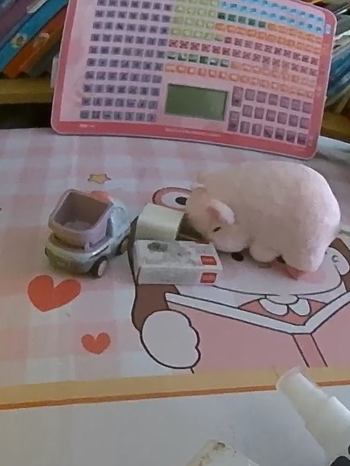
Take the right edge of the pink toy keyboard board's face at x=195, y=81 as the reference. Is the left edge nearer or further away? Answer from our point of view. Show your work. Normal (right, down, forward): x=0.19, y=0.18, z=-0.97
Result: nearer
